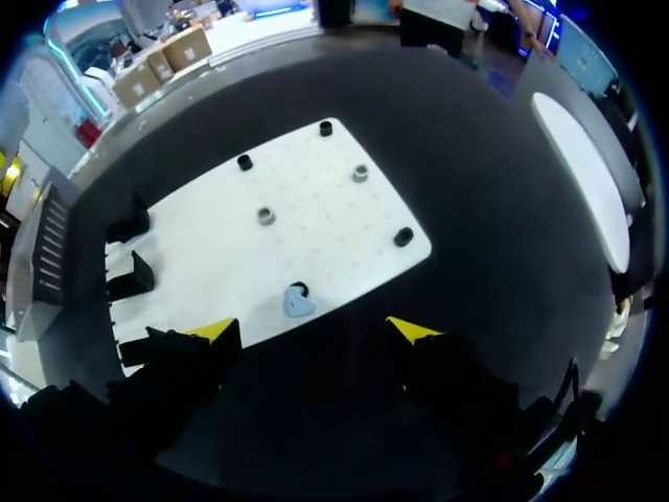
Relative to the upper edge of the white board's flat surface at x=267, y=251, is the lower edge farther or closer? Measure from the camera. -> Closer
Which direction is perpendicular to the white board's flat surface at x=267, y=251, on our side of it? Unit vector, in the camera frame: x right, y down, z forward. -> [0.00, -0.30, -0.95]
